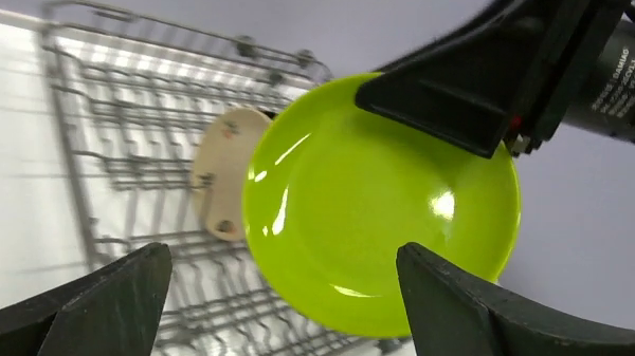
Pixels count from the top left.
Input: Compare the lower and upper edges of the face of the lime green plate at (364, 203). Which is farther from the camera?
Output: upper
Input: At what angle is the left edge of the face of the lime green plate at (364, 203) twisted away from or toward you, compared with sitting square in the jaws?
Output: away by 6°
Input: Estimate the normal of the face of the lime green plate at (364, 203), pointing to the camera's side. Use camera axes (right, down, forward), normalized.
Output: [-0.06, -0.31, -0.95]
